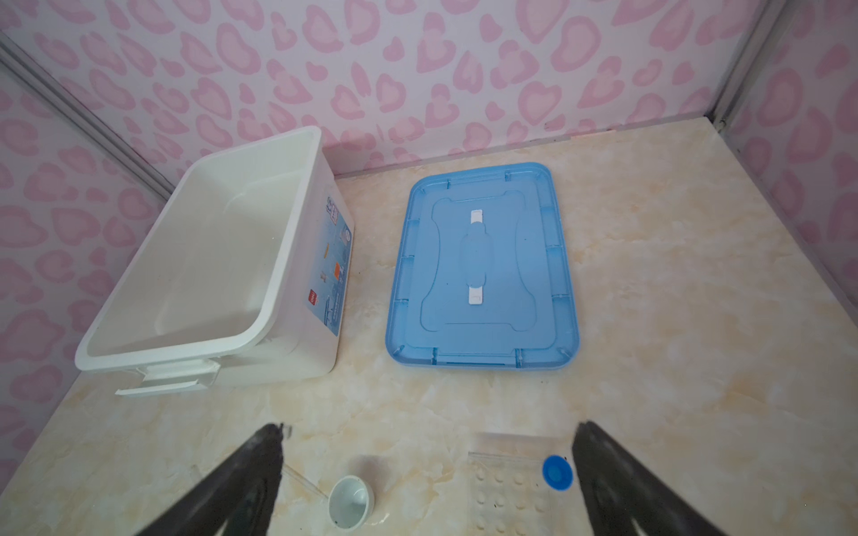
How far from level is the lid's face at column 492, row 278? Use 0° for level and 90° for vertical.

0 degrees

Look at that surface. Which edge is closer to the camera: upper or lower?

lower

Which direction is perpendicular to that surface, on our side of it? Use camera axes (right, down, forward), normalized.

x=-0.24, y=-0.54, z=-0.80

